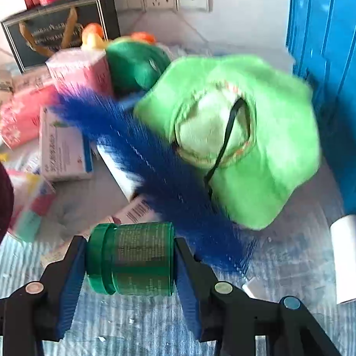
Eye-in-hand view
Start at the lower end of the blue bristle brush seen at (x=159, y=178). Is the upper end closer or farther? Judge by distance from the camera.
farther

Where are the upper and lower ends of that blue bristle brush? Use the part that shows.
(x=69, y=85) and (x=245, y=274)

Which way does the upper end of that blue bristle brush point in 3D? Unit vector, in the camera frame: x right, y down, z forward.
(-0.68, -0.71, 0.19)

